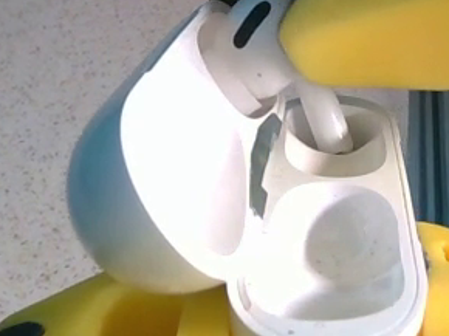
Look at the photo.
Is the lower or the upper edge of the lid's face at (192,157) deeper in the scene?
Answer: Upper
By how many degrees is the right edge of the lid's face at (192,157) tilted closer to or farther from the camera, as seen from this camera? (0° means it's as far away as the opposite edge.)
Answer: Farther by 45 deg
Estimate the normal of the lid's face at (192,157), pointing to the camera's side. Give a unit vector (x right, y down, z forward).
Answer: (0.69, -0.33, -0.64)
